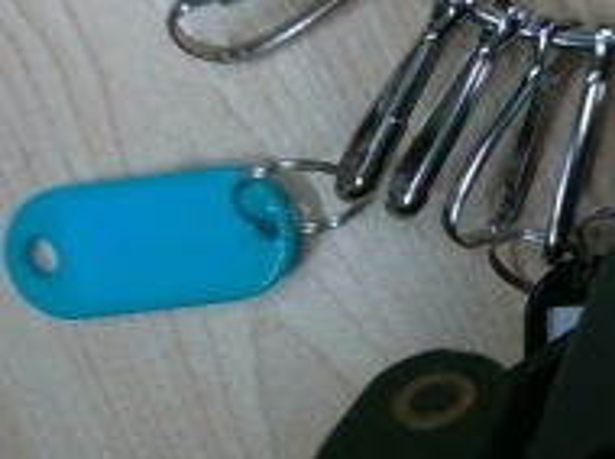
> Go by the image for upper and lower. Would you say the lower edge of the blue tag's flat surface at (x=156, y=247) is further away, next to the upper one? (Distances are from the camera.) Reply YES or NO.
YES
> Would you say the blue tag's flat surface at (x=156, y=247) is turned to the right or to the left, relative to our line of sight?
Left
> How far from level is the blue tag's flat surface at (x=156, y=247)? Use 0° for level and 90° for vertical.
2°
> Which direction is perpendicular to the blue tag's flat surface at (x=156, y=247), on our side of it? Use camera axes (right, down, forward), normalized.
x=-0.42, y=0.26, z=-0.87
